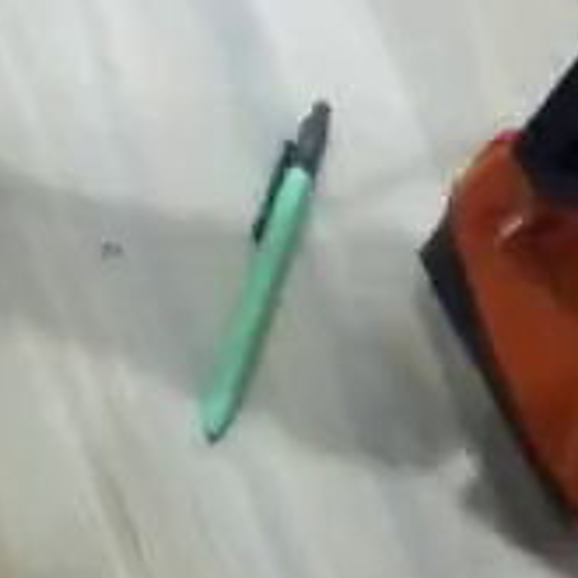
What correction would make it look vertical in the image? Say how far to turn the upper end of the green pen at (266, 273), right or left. Turn it 17 deg left
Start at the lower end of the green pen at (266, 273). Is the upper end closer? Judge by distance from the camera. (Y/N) N
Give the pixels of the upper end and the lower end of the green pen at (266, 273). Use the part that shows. (319, 101) and (213, 441)
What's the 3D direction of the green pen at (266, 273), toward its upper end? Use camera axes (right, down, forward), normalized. (0.29, -0.88, 0.38)
